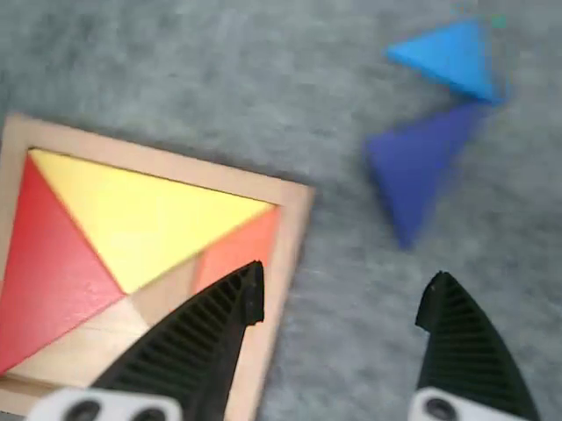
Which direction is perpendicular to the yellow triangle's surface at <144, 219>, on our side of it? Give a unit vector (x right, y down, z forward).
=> (0.01, 0.12, -0.99)
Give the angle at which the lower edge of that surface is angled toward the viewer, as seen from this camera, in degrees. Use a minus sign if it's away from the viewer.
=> -9
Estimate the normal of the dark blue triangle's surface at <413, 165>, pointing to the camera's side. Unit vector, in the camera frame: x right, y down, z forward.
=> (0.00, 0.11, -0.99)
